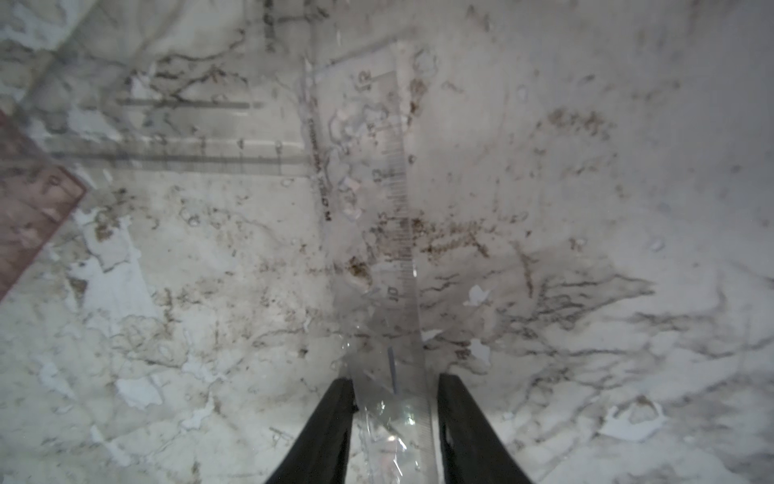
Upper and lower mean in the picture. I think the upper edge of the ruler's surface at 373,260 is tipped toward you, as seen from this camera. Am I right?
yes
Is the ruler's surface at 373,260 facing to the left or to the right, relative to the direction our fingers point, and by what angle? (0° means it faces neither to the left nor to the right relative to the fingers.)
2 degrees right
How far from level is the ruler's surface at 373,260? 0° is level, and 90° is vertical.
0 degrees
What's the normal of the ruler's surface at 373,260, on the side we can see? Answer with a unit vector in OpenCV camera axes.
(0.02, 0.26, -0.97)
